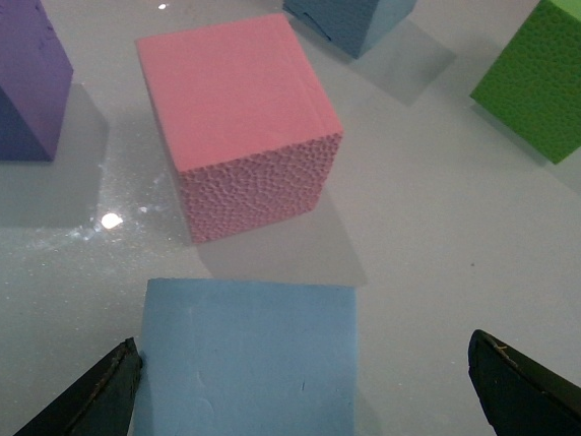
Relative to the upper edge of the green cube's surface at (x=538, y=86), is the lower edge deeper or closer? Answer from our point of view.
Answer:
Deeper.
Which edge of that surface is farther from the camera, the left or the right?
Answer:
Left.
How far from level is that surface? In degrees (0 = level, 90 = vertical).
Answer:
88 deg.
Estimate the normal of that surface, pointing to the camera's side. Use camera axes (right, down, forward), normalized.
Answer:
(-0.71, 0.60, -0.37)
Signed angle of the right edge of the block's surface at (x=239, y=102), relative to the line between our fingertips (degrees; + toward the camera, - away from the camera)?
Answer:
-2
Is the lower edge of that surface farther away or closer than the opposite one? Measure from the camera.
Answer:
Closer.
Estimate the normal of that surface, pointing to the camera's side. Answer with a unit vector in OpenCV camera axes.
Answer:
(0.13, -0.46, -0.88)
